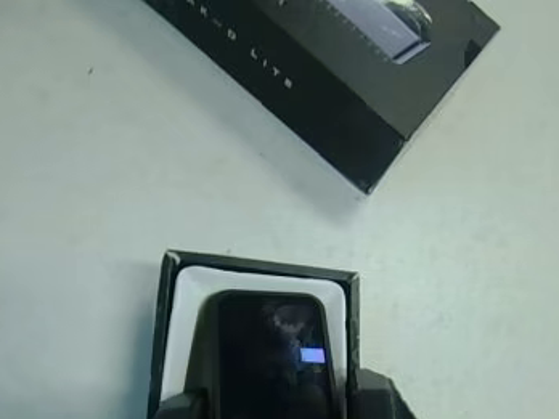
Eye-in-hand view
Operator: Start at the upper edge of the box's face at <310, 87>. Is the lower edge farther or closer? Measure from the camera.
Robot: farther
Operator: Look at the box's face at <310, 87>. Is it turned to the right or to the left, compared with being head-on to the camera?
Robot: left
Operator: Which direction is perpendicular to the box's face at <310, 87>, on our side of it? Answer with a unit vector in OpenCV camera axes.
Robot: (-0.58, 0.58, -0.57)
